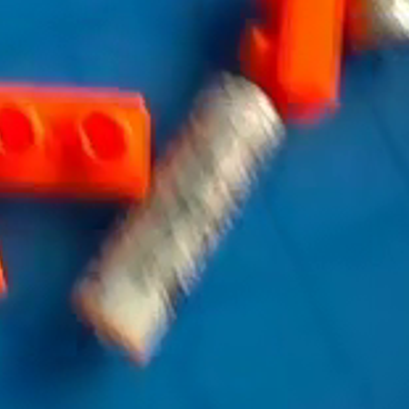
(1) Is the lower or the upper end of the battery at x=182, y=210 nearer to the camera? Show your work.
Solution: Ends: upper x=258, y=88; lower x=103, y=338
Axis, lower to upper (right, down, forward): (0.53, -0.81, 0.24)
Result: The lower end.
